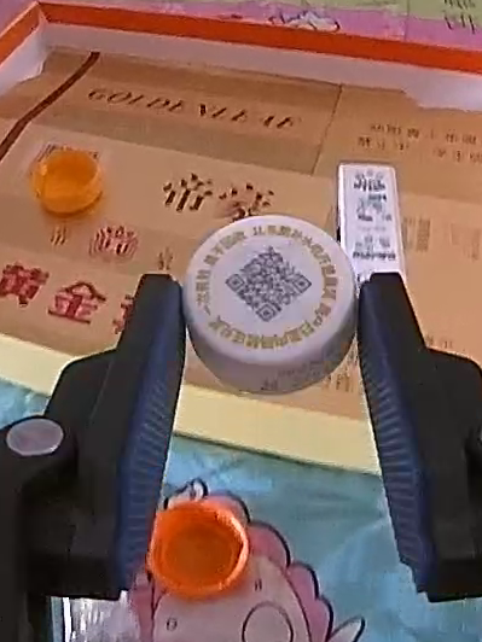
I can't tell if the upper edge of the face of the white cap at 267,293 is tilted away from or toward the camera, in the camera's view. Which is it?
Away
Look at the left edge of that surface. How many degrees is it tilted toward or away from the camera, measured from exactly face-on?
2° away
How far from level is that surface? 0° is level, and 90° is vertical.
16°
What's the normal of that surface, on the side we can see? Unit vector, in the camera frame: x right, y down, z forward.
(-0.06, -0.39, -0.92)
